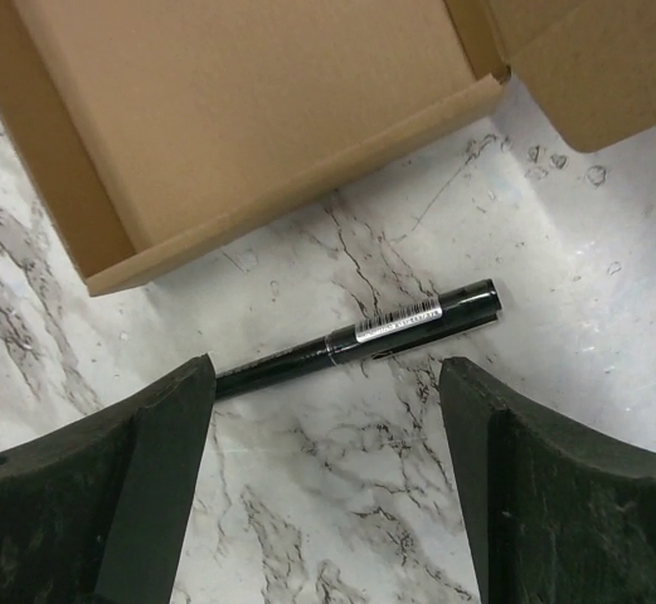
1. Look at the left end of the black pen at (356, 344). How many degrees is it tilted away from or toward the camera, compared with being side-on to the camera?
Away by 18 deg
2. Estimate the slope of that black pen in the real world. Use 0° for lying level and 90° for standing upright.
2 deg
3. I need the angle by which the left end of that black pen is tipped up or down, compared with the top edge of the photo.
Down by 17 deg
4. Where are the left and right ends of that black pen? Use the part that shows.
(213, 388) and (499, 300)
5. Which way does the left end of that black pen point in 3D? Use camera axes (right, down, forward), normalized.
(-0.90, 0.31, 0.31)
